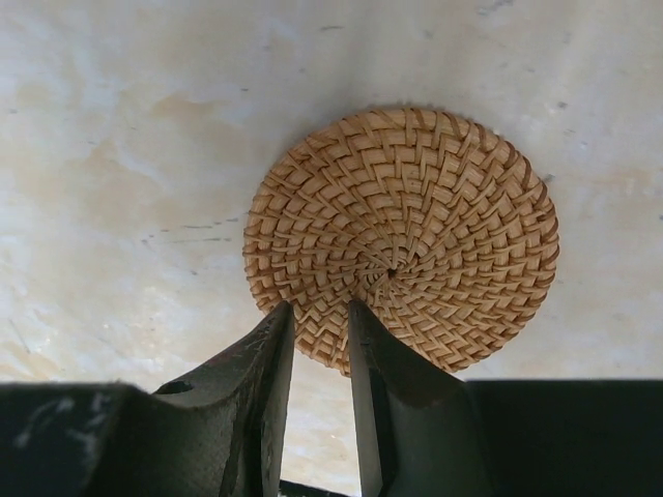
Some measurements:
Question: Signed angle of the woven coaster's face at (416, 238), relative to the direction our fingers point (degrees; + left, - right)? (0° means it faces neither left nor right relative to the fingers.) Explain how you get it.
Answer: Normal (right, down, forward): [-0.11, 0.42, -0.90]
Fingers: [0.00, -0.76, 0.65]
Result: 8

